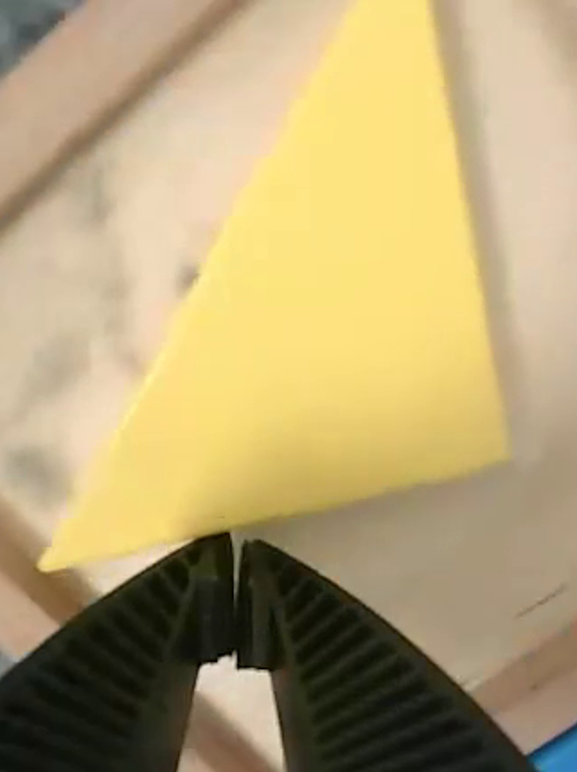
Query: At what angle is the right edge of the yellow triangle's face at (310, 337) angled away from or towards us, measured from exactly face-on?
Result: 4° away from us
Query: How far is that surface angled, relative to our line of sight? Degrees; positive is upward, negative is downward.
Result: -12
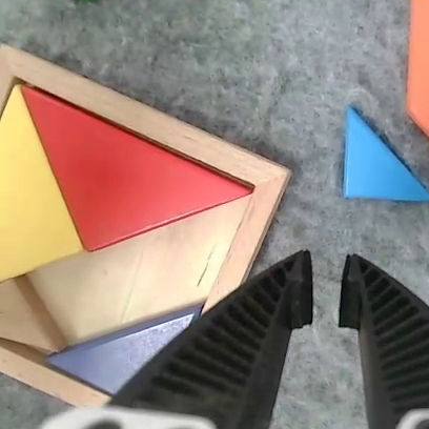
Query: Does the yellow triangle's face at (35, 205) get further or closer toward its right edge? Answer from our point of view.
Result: closer
